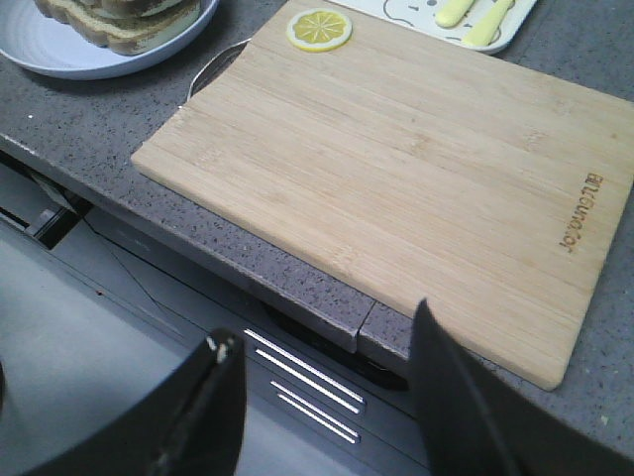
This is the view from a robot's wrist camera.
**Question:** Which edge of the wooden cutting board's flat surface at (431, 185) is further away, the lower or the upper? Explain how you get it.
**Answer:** Normal (right, down, forward): [-0.05, -0.50, -0.86]
Result: Upper.

